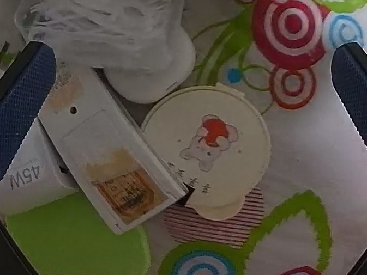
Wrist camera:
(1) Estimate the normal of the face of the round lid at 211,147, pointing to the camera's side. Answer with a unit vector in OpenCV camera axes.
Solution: (-0.05, 0.05, -1.00)
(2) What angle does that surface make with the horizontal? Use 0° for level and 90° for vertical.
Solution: 1°
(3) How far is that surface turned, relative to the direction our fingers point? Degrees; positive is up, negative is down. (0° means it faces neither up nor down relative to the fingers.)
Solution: 44
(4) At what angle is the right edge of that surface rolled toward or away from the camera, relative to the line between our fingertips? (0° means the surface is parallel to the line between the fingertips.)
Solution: 2° toward
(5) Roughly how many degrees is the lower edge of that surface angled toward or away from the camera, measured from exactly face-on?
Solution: 5° away
